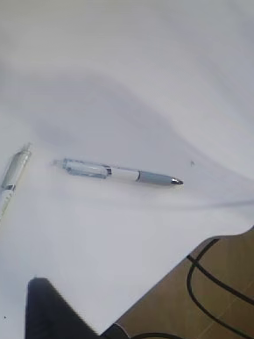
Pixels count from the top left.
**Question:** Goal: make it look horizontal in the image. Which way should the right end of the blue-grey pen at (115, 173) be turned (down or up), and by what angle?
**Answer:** Turn it 8° up.

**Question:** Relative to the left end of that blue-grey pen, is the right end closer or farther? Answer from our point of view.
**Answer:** Farther.

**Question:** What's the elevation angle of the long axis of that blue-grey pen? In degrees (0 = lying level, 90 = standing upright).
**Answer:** 2°.

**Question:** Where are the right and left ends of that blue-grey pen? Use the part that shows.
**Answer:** (182, 182) and (54, 164)

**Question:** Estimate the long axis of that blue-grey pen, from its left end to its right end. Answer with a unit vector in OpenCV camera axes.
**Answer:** x=0.90, y=0.14, z=0.42

